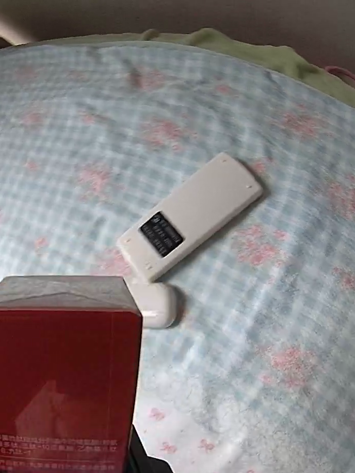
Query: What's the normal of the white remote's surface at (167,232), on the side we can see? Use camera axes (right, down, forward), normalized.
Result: (-0.02, -0.12, -0.99)
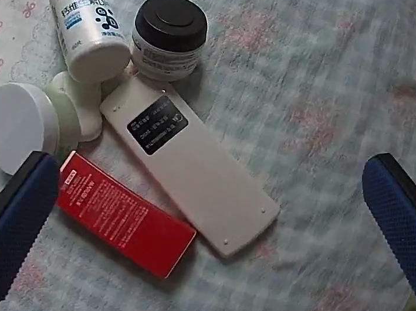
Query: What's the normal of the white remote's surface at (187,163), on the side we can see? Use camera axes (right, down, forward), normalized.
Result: (0.03, -0.02, -1.00)
